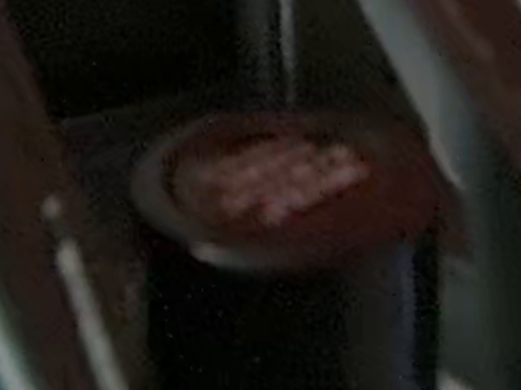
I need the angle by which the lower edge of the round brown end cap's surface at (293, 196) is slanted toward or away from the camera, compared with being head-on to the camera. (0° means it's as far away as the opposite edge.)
toward the camera by 52 deg
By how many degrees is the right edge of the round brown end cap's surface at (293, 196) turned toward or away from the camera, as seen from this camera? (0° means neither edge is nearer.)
toward the camera by 2 deg
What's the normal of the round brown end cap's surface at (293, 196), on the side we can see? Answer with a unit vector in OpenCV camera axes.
(-0.04, -0.79, -0.62)
